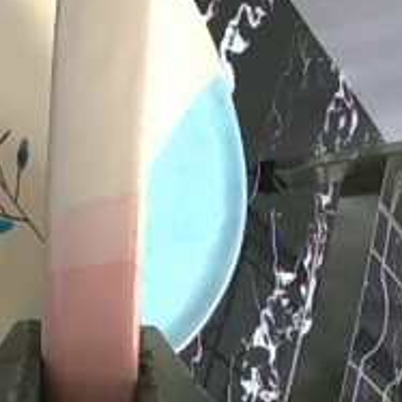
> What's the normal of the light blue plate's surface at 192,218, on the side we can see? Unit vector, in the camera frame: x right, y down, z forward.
x=0.78, y=-0.20, z=-0.59
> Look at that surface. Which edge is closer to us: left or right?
The left edge.
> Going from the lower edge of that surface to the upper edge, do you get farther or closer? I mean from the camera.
Farther.
